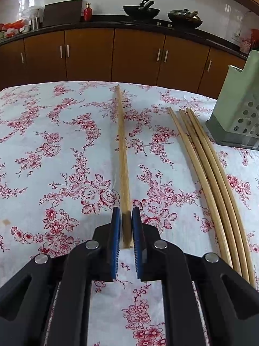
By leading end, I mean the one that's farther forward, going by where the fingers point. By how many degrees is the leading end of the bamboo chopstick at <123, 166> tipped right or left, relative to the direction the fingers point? Left by 4 degrees.
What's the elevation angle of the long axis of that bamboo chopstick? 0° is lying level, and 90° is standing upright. 2 degrees.
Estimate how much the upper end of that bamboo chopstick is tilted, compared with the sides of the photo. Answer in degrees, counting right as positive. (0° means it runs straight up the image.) -3
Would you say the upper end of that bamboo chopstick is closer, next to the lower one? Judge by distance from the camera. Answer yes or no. No.
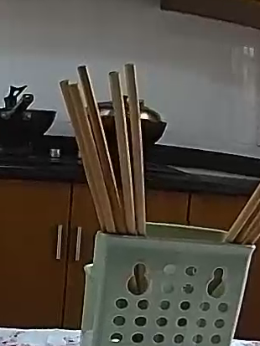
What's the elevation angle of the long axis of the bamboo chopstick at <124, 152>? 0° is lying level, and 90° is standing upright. 62 degrees.
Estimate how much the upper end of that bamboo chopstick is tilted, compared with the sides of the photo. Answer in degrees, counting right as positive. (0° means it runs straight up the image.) -6
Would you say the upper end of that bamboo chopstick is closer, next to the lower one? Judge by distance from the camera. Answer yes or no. Yes.
